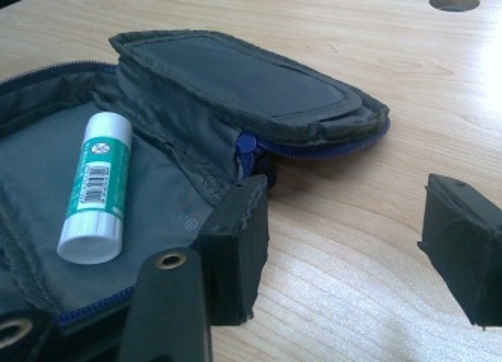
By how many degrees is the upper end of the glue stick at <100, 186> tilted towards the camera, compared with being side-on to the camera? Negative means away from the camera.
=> -43
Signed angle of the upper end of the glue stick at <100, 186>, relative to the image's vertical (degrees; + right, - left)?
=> 8
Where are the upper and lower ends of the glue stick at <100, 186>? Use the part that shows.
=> <110, 112> and <89, 263>
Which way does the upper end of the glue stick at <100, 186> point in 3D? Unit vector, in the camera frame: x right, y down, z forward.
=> [-0.17, -0.74, 0.65]
